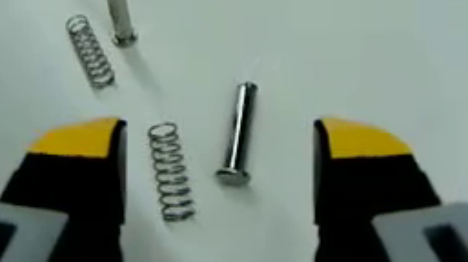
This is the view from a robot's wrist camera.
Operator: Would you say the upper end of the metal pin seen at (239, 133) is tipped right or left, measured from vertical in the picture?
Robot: Right.
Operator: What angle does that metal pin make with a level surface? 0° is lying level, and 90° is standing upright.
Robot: 6°.
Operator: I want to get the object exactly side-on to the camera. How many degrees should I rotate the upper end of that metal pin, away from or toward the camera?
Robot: Turn it 32° toward the camera.
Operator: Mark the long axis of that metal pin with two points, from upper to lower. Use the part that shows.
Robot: (247, 82) and (231, 185)
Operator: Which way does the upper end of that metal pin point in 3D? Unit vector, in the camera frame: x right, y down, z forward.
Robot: [0.13, -0.84, 0.52]
